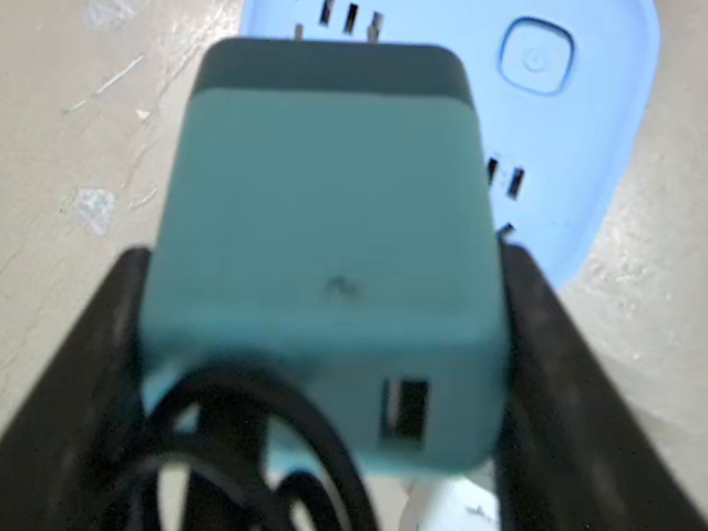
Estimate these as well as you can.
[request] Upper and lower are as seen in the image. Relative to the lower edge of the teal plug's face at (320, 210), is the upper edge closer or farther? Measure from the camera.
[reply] farther
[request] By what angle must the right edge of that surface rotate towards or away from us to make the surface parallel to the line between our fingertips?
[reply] 0 deg
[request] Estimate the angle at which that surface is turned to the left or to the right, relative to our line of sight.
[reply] 0 deg
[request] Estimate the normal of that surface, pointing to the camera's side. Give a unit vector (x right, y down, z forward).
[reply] x=0.02, y=-0.55, z=-0.83
